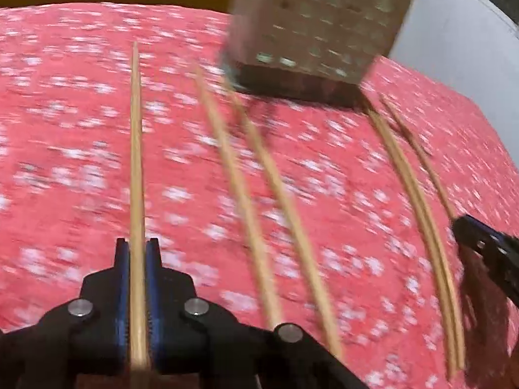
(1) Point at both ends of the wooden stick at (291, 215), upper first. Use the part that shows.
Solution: (221, 77) and (339, 360)
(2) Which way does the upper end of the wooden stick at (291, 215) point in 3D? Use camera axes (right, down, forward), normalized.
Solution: [-0.35, -0.82, 0.46]
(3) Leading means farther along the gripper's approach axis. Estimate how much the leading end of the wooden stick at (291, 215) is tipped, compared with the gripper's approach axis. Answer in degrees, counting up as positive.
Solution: 37
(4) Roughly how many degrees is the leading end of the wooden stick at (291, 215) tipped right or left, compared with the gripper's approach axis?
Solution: Left by 9 degrees
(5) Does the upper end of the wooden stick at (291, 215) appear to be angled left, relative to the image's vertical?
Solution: Yes
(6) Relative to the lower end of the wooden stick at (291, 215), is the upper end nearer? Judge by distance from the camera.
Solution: No
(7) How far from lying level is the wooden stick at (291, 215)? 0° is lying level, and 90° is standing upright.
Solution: 1 degree
